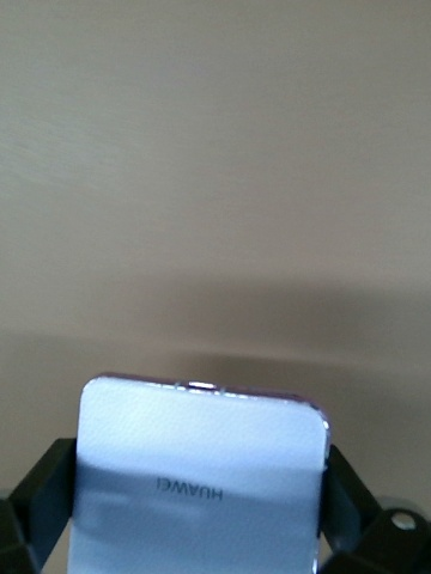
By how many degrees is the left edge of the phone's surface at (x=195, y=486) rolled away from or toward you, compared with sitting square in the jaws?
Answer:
7° away
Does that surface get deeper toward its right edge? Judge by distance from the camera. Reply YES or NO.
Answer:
NO
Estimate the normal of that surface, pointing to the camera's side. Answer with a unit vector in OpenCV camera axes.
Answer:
(-0.15, -0.03, -0.99)
